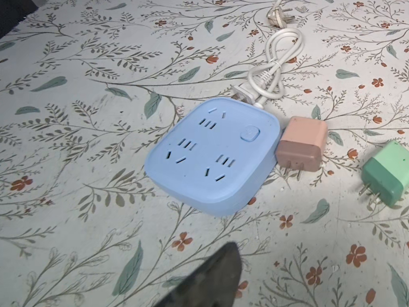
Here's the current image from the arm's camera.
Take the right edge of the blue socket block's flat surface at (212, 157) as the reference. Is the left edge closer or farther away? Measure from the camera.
Farther away.

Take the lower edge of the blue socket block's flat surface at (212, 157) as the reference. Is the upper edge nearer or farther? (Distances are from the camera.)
Farther.

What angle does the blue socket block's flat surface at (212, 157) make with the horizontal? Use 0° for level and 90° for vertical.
1°.

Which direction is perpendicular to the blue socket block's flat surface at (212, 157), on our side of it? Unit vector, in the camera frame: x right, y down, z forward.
(-0.35, -0.56, -0.75)

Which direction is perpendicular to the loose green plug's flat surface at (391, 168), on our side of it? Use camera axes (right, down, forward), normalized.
(-0.35, -0.57, -0.75)

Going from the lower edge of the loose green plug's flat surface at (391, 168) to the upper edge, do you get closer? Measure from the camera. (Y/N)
N

